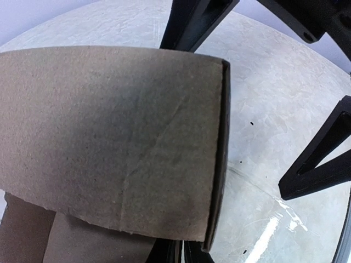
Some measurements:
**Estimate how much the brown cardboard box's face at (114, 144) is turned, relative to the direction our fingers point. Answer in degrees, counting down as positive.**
-38

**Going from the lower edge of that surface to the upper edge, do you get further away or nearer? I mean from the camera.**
Further away

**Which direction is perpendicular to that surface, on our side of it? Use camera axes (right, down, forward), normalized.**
(0.01, -0.21, -0.98)

